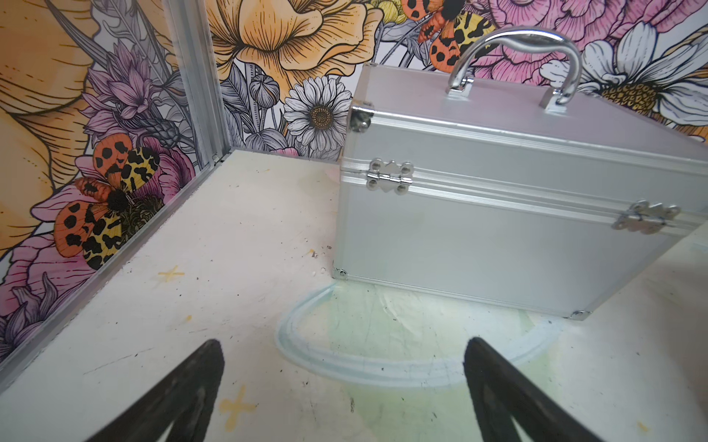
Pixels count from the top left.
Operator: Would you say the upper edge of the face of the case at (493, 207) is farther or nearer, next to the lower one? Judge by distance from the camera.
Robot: nearer
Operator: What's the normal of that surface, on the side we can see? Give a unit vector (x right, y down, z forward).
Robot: [-0.09, 0.63, -0.77]
